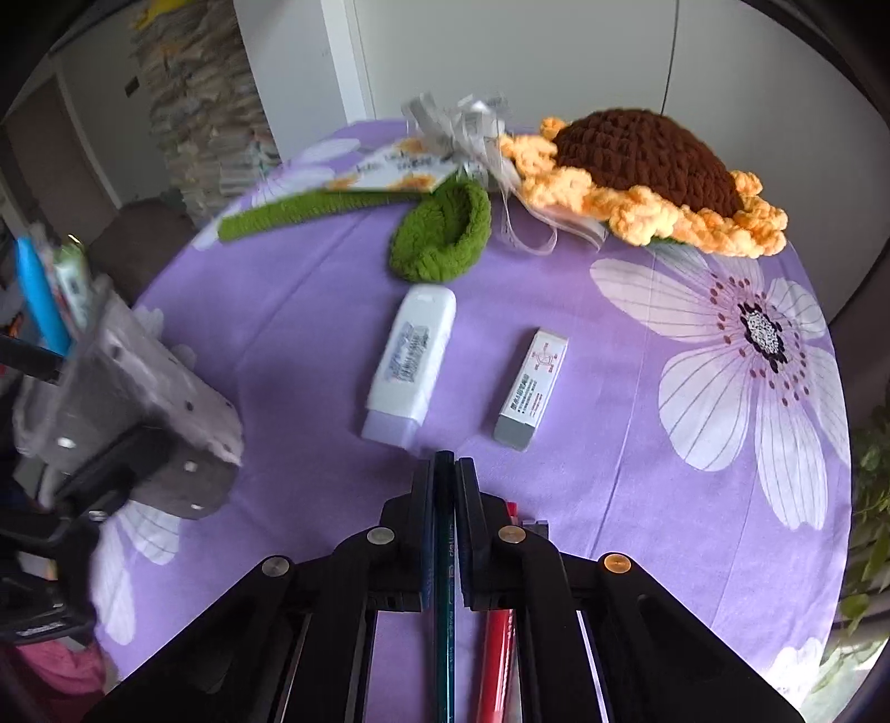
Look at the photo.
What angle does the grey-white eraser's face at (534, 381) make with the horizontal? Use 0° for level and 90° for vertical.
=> 2 degrees
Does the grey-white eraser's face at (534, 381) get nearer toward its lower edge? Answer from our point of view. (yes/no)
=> yes
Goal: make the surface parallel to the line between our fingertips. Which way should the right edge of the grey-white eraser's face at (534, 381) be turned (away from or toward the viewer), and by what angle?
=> turn it away from the viewer by 2 degrees
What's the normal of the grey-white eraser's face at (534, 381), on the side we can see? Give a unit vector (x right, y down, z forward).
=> (-0.03, -0.55, -0.83)
